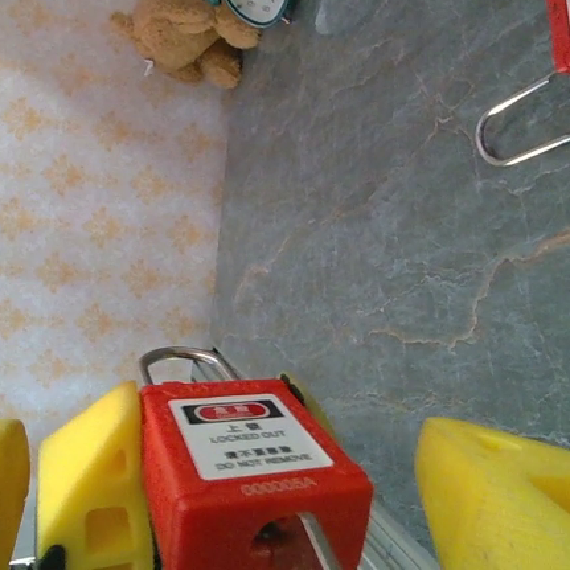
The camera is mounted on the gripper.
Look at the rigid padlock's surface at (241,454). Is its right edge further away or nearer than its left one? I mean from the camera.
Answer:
further away
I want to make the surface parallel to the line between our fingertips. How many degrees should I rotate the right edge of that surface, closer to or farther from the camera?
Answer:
turn it 5° closer to the camera
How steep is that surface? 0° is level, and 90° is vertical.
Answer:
87°
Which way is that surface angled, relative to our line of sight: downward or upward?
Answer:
up
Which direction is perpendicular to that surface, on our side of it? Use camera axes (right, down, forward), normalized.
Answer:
(0.11, -0.96, -0.25)
